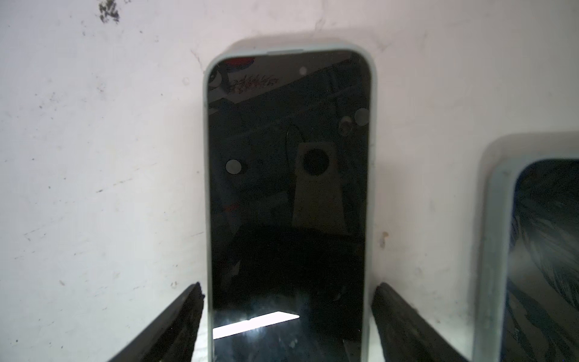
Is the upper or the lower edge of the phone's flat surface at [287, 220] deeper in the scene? Lower.
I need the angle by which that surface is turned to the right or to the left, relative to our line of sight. 8 degrees left.
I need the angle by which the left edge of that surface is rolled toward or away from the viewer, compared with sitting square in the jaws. 8 degrees away.
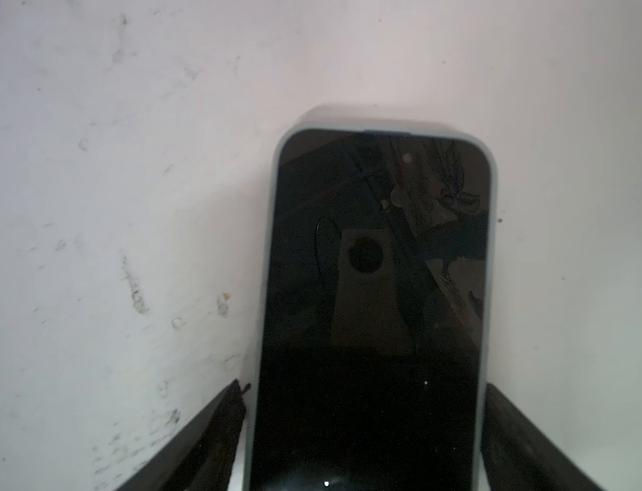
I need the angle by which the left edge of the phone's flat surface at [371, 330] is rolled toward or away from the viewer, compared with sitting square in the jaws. 0 degrees.
